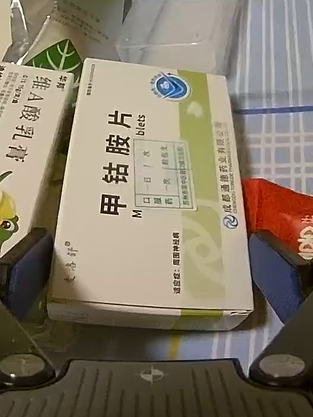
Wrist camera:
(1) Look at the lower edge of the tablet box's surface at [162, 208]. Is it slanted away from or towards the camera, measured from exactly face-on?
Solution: towards the camera
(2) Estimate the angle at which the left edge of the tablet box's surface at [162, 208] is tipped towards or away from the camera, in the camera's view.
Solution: towards the camera by 6°
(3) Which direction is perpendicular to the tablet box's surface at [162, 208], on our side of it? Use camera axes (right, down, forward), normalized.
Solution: x=0.07, y=-0.49, z=-0.87
